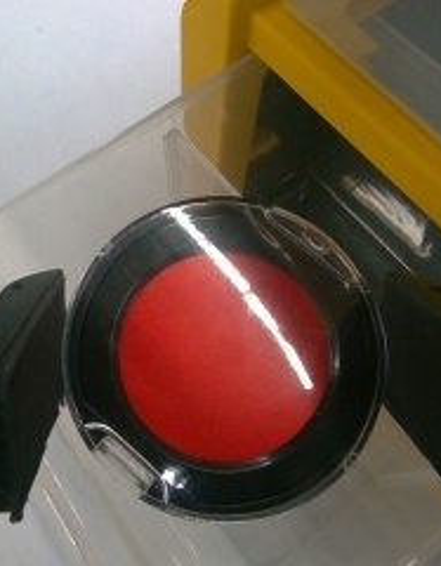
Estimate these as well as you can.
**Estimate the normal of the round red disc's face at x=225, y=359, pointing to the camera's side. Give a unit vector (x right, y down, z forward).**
x=0.05, y=-0.20, z=-0.98

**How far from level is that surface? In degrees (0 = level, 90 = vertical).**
12 deg

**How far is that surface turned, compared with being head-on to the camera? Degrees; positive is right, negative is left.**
3

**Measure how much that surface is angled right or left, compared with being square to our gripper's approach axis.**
3 deg left

